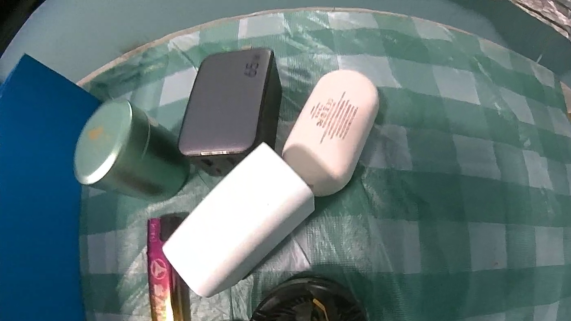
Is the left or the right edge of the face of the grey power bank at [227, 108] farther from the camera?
Left

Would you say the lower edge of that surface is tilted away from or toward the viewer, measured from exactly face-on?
Toward

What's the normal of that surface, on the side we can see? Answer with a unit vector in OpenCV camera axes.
[-0.10, -0.32, -0.94]

